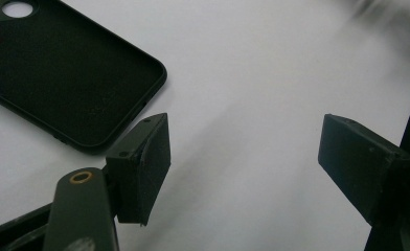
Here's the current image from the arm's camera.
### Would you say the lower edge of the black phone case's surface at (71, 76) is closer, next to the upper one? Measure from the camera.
Yes.

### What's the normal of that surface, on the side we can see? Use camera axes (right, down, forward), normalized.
[0.20, -0.43, -0.88]

